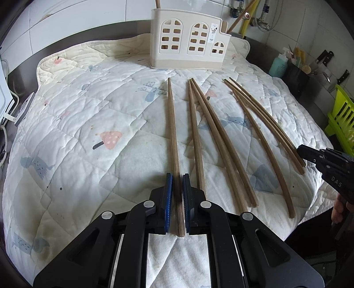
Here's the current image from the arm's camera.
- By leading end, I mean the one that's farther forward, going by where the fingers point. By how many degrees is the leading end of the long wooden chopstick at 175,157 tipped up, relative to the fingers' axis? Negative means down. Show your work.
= Ends: upper 168,77; lower 182,236
Axis, lower to upper (right, down, forward): (-0.08, -0.81, 0.58)
Fingers: (0.00, -0.27, 0.96)
Result: 38
